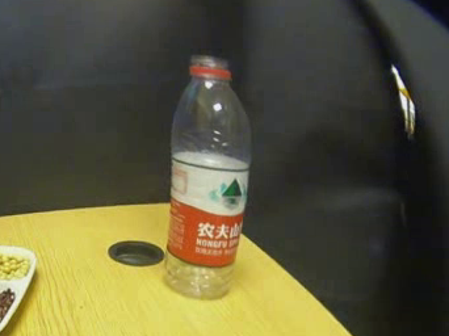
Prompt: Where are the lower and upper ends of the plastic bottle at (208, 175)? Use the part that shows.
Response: (194, 297) and (204, 56)

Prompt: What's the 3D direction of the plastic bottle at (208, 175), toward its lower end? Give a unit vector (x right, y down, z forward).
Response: [-0.11, 0.99, 0.07]

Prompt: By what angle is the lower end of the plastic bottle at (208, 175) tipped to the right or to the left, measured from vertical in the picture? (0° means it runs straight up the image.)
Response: left by 2 degrees

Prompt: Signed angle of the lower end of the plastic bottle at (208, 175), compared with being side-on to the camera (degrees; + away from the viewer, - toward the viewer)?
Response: 6

